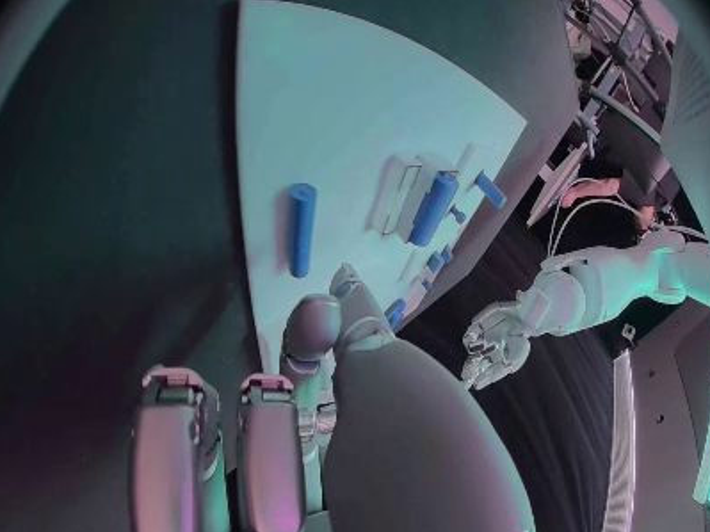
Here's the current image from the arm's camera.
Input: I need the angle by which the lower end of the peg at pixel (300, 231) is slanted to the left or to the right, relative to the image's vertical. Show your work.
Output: Ends: lower (298, 278); upper (304, 183)
Result: Left by 4°
